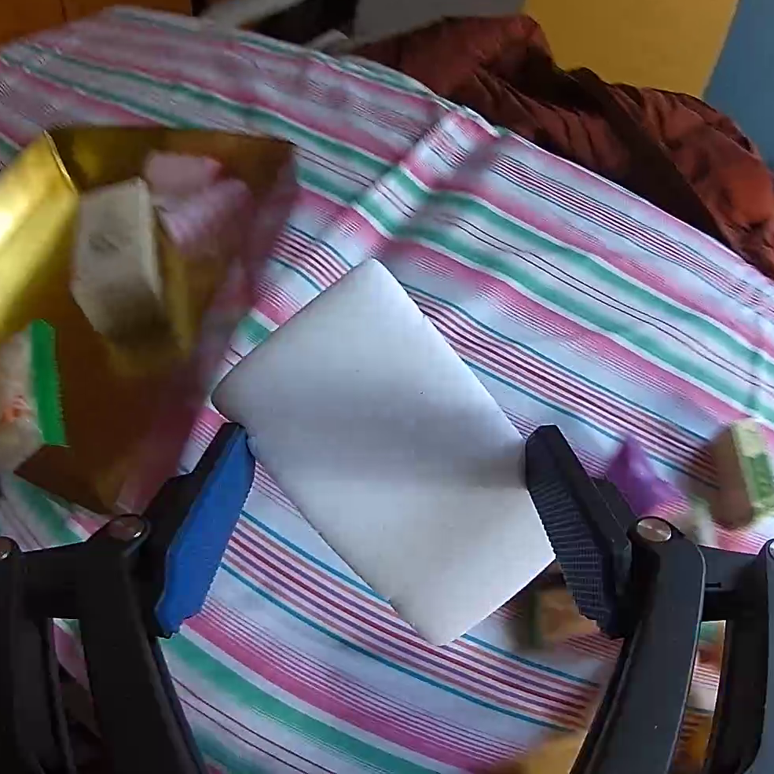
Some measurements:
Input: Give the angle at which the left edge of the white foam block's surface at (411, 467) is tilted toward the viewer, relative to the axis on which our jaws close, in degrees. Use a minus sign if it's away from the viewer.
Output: 3
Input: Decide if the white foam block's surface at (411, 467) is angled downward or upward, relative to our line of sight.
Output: downward
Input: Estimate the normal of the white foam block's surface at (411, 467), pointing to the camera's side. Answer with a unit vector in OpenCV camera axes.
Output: (0.06, 0.09, -0.99)
